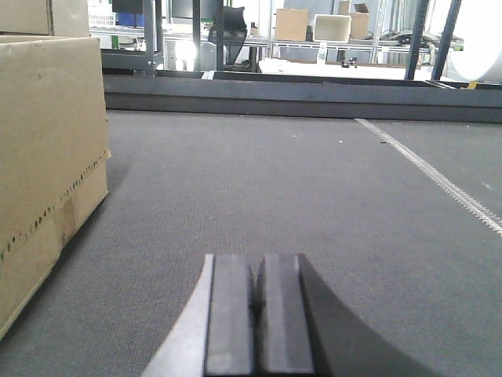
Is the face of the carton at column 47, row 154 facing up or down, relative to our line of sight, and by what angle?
5° down
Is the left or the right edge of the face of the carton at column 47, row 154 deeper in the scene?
The right edge
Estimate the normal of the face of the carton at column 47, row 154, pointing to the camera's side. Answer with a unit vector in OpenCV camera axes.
x=1.00, y=0.04, z=0.06
